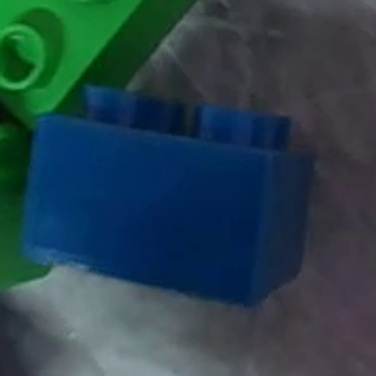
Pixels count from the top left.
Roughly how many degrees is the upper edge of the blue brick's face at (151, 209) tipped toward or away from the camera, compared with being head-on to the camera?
5° toward the camera

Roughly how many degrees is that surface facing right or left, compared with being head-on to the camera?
20° left

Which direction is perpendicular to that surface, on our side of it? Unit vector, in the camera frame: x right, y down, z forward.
[-0.30, 0.06, -0.95]

